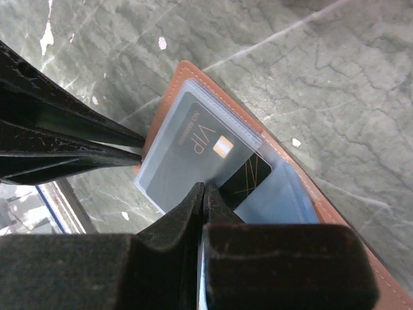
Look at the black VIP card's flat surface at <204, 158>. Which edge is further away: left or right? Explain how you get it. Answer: Normal (right, down, forward): [-0.56, 0.23, -0.79]
Result: Left.
